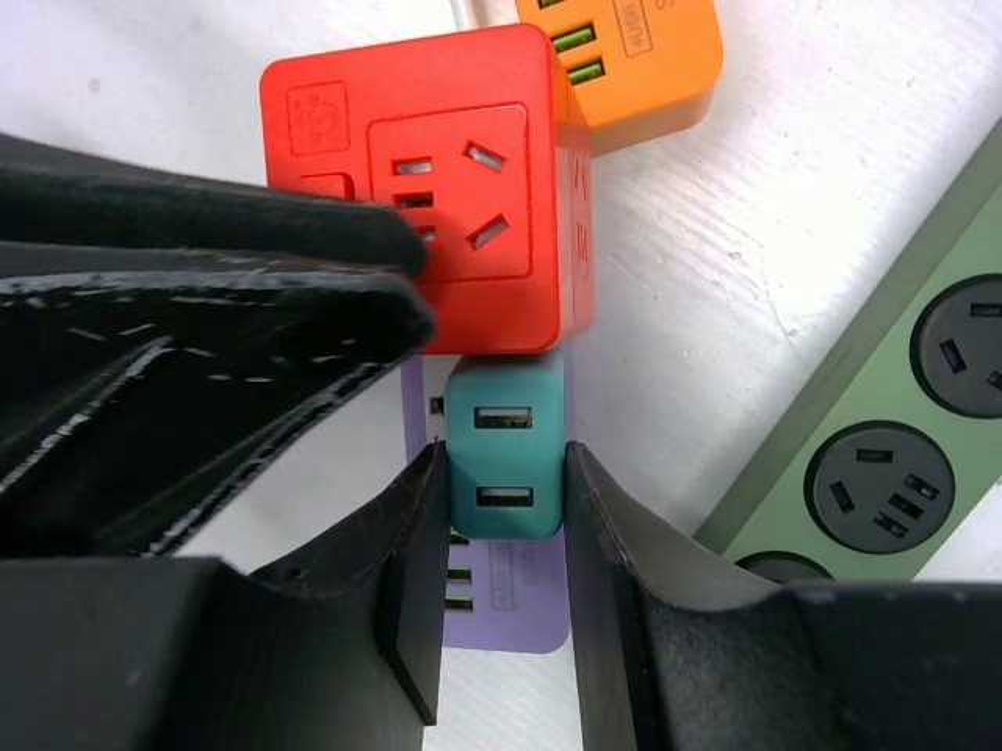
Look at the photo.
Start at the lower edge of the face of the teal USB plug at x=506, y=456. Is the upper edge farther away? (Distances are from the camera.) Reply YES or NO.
NO
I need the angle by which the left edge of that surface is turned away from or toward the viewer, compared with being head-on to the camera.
7 deg away from the viewer.
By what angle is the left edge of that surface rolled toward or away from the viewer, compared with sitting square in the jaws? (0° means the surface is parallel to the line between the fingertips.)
5 deg away from the viewer.
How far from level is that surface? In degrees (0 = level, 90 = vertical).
6 deg.
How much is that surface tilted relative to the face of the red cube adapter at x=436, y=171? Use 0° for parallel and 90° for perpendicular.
6 deg.
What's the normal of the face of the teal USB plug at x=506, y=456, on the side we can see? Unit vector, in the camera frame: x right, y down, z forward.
x=-0.12, y=0.16, z=-0.98
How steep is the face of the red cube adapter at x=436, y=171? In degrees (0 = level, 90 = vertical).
0 deg.
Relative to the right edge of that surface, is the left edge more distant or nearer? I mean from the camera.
More distant.
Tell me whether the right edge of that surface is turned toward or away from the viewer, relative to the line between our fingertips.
Toward the viewer.
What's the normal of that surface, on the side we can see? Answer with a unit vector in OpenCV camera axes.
x=-0.21, y=0.12, z=-0.97
